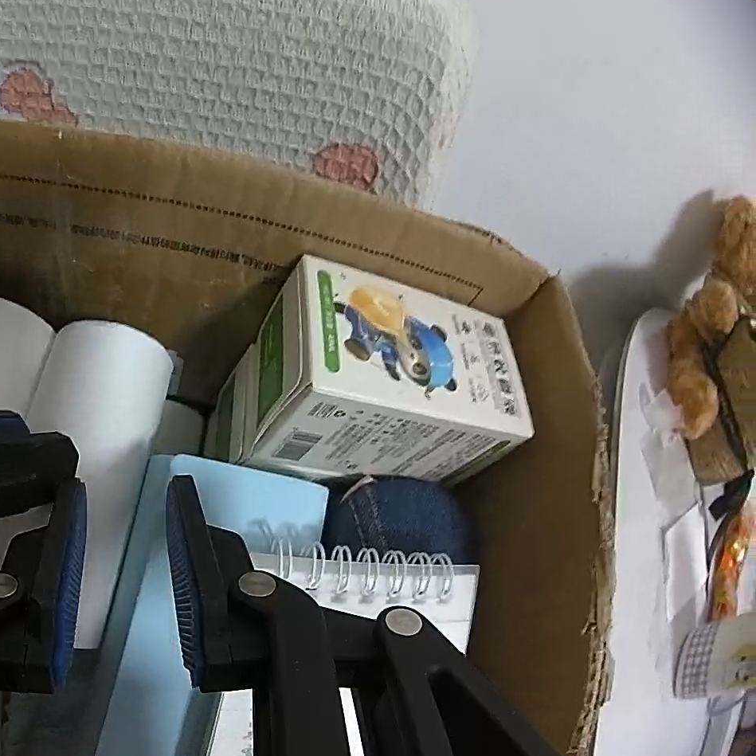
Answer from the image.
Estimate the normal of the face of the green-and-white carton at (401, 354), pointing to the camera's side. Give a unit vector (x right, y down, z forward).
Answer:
[0.50, -0.49, -0.71]
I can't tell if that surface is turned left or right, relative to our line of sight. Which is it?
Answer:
Right.
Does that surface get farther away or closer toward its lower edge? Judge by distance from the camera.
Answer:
Closer.
